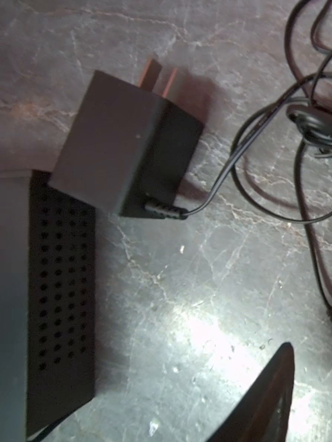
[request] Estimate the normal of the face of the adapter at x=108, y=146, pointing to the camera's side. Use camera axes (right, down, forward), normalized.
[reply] [-0.62, -0.04, -0.79]
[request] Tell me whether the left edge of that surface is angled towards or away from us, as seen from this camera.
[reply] Away from us.
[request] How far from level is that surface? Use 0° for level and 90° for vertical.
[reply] 0 degrees.
